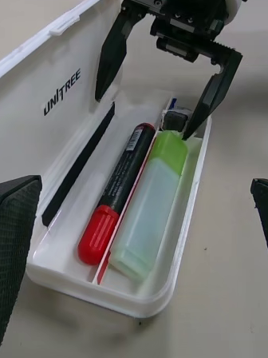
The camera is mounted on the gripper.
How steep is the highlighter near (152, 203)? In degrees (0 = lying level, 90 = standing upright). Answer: 3 degrees
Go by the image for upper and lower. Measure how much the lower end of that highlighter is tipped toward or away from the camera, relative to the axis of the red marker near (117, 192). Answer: Away by 2 degrees
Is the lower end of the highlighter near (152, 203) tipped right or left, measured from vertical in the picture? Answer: Left
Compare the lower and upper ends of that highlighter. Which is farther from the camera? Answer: Upper
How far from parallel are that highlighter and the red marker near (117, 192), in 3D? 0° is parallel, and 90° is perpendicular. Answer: 2 degrees
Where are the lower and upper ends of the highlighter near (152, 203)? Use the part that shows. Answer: (126, 278) and (176, 131)
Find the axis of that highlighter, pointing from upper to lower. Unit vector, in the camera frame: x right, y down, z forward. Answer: (-0.30, 0.74, -0.60)
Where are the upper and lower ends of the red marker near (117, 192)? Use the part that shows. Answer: (148, 123) and (84, 262)
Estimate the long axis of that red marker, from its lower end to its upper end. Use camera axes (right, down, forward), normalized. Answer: (0.31, -0.72, 0.62)
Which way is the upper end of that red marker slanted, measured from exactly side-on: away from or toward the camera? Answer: Away
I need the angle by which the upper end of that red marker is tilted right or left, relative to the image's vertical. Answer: Right by 25 degrees
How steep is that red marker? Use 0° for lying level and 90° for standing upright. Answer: 2 degrees
